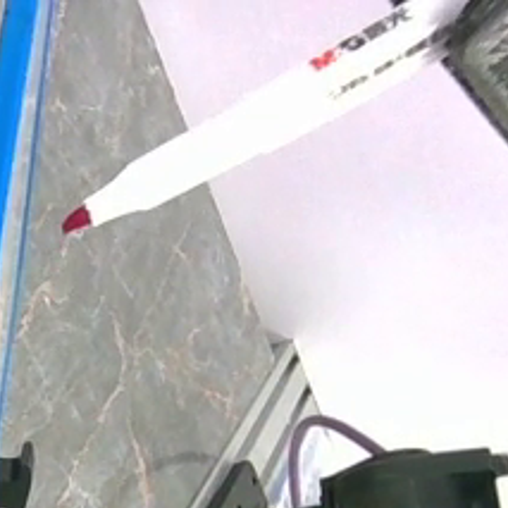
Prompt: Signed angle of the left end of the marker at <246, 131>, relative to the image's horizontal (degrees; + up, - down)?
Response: -28

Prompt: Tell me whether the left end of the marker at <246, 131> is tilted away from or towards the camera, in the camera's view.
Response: towards the camera

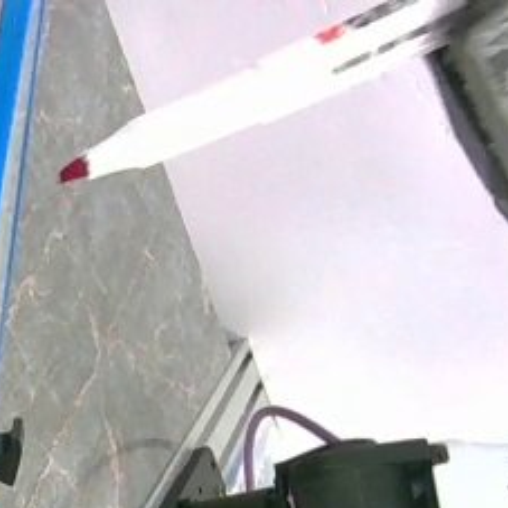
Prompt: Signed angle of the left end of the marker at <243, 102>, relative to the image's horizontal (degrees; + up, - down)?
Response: -22

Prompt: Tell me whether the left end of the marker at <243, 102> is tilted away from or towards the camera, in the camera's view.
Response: towards the camera

